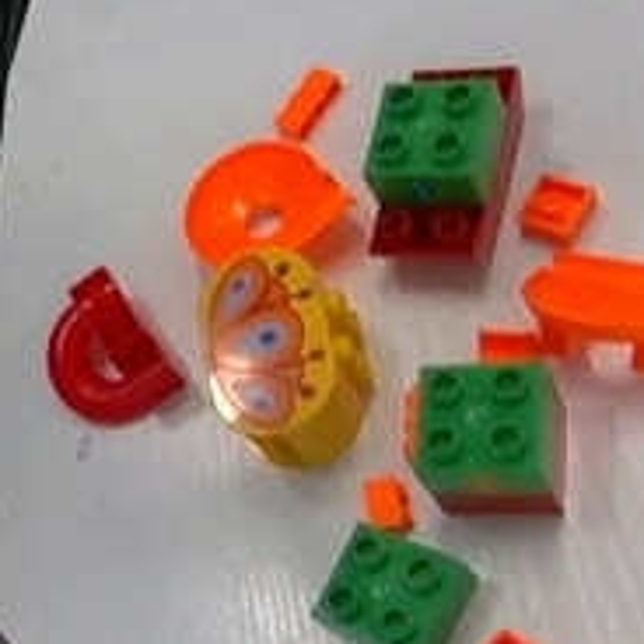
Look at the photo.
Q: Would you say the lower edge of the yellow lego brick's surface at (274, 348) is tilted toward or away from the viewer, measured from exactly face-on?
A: Toward.
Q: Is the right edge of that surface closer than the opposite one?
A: Yes.
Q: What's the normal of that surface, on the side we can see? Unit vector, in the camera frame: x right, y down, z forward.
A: [-0.26, -0.40, -0.88]
